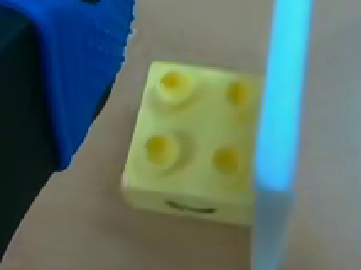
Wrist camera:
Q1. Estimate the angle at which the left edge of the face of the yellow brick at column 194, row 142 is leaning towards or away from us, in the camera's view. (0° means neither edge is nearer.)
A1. away by 5°

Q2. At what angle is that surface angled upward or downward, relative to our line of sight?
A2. up by 16°

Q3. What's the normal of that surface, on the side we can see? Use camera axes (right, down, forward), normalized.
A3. (-0.10, -0.28, -0.96)

